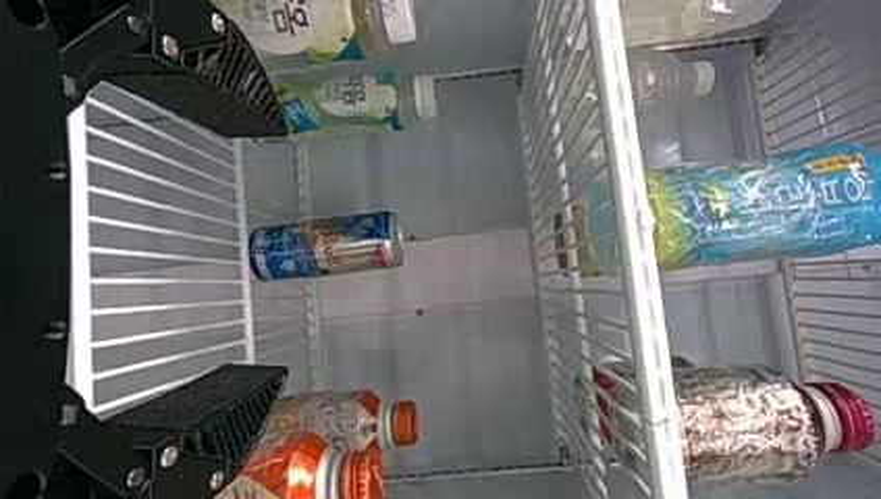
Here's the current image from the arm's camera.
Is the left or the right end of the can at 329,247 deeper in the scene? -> Left
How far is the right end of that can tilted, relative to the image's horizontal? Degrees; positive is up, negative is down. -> 9
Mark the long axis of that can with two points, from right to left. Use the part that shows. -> 401,235 and 250,260
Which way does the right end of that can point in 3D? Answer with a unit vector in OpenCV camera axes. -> (0.98, -0.16, -0.08)
